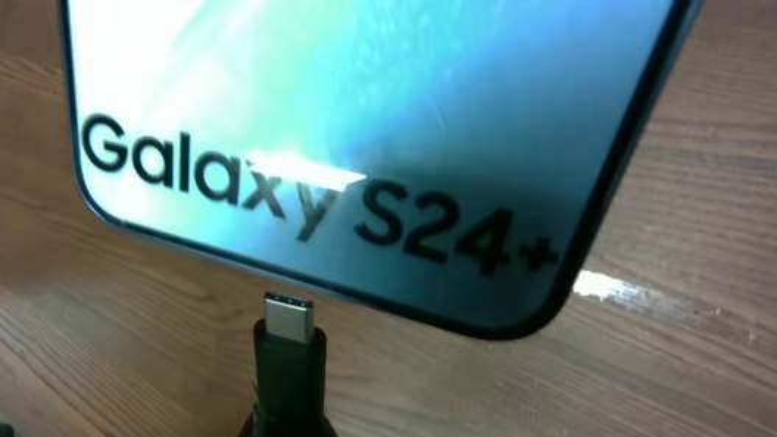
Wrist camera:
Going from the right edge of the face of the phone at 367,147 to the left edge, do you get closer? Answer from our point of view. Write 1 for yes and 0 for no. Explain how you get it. Normal (right, down, forward): x=-0.16, y=0.22, z=-0.96
Result: 0
